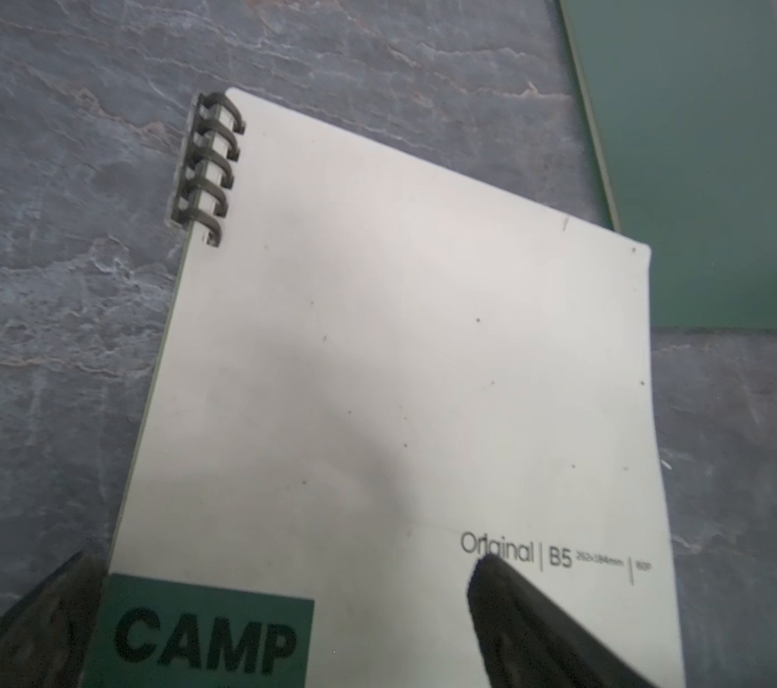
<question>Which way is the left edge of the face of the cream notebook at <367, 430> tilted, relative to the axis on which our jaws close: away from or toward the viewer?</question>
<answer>toward</answer>
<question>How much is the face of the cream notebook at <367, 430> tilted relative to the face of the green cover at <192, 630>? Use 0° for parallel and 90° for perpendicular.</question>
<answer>4 deg</answer>
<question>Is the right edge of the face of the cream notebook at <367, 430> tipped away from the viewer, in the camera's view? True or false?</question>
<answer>true</answer>
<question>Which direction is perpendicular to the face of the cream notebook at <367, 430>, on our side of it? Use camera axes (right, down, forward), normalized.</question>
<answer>(0.48, -0.23, -0.85)</answer>
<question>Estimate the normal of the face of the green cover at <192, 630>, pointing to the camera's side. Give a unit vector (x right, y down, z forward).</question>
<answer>(0.43, -0.29, -0.86)</answer>
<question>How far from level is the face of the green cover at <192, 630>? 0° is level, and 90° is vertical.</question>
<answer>5 deg</answer>
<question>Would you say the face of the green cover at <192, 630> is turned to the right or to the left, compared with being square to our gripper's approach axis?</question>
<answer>right</answer>
